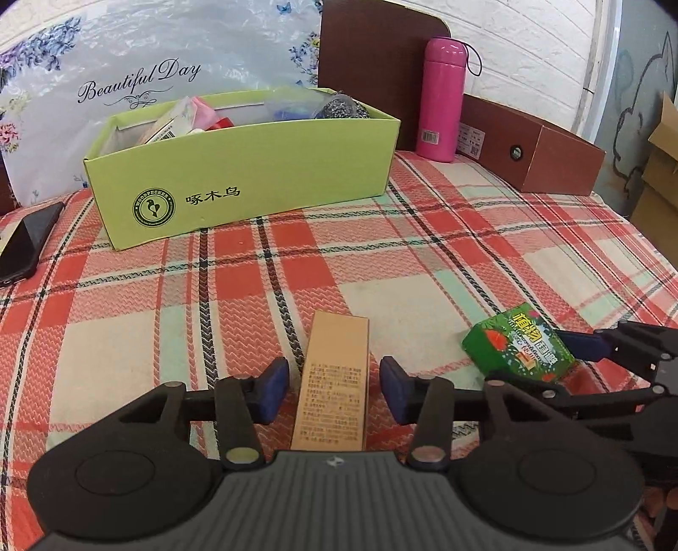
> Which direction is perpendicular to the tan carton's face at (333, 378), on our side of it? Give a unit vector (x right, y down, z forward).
[0.10, -0.76, -0.64]
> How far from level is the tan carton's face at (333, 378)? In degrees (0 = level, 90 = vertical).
3 deg
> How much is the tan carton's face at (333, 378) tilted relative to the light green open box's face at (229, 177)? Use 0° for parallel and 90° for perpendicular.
86 deg
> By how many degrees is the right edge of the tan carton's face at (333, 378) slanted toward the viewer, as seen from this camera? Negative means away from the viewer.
-6
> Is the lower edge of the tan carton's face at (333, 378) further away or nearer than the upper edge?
nearer
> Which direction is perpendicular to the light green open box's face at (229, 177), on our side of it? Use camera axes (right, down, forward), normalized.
[0.46, 0.66, -0.60]
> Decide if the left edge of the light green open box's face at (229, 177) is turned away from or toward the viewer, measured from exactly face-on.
toward
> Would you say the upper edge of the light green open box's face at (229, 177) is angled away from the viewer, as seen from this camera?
no
